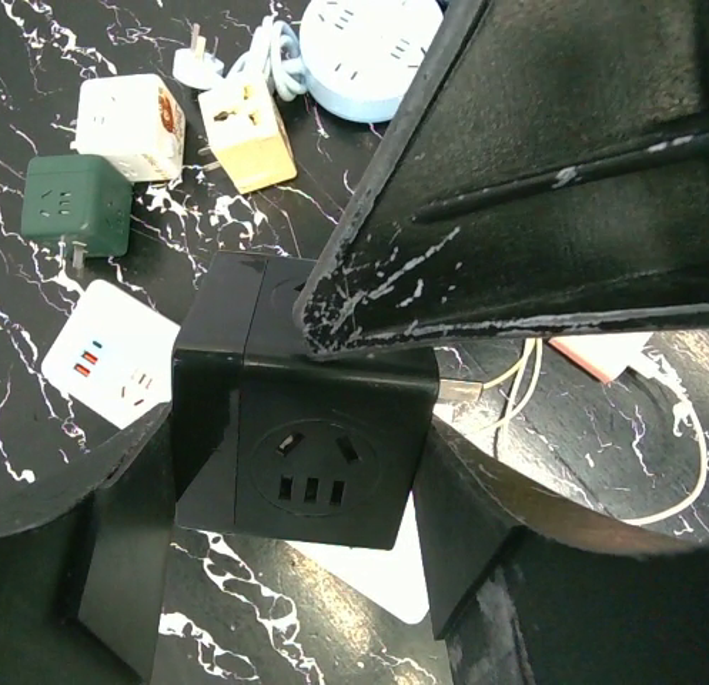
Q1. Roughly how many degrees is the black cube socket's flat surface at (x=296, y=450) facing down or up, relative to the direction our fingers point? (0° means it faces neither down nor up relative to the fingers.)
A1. Up by 20 deg

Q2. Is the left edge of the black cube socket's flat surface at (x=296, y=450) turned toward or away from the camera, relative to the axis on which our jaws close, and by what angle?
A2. Away from the camera by 3 deg

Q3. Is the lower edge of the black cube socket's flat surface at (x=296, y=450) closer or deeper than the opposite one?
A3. Deeper

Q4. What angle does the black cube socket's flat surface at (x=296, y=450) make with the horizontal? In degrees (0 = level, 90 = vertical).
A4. 39 deg

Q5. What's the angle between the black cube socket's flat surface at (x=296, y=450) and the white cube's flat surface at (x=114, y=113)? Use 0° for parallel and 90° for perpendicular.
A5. 37 deg

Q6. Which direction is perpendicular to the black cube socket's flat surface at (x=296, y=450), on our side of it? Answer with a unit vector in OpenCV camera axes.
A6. [0.02, 0.49, -0.87]

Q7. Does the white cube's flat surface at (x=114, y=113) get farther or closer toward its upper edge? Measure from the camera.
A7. Farther

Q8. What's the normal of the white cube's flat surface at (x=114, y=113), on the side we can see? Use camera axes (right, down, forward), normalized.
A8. [-0.04, -0.13, -0.99]

